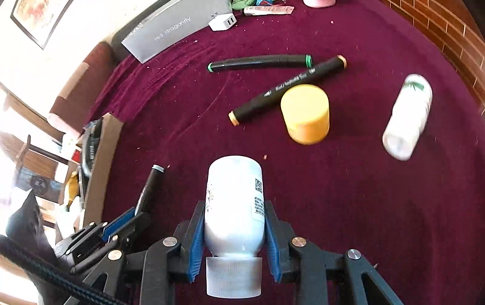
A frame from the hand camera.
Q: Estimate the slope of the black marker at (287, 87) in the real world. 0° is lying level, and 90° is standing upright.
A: 1 degree.
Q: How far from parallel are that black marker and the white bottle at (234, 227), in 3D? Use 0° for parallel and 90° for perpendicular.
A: 71 degrees.
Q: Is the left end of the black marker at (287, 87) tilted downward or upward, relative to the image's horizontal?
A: Downward.
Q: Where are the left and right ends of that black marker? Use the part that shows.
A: (230, 120) and (344, 58)
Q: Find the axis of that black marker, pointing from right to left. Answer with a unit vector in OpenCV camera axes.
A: [-0.86, 0.49, 0.16]
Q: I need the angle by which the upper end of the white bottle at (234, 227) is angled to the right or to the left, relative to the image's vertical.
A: To the left by 1 degree.
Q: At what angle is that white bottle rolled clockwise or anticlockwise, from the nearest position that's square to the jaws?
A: Anticlockwise by 2 degrees.
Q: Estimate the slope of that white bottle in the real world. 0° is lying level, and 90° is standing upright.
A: 0 degrees.
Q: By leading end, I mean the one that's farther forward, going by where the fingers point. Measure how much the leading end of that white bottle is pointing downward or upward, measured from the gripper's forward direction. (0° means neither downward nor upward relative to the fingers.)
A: Upward by 49 degrees.
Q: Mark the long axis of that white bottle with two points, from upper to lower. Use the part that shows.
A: (233, 155) and (236, 298)
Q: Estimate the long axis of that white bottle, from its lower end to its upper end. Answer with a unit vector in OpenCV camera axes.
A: [-0.04, -0.88, 0.47]
